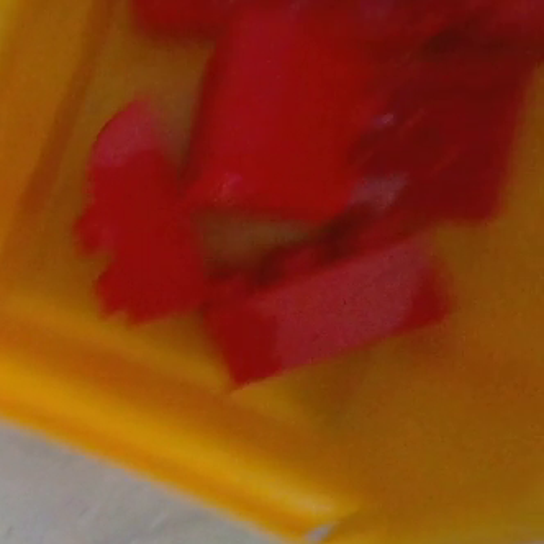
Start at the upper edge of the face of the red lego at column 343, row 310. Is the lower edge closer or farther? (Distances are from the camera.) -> farther
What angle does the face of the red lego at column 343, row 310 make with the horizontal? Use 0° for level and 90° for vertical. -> 4 degrees
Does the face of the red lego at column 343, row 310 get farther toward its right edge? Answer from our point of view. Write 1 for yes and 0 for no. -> 1
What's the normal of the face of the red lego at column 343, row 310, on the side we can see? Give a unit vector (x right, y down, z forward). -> [0.18, 0.13, -0.97]
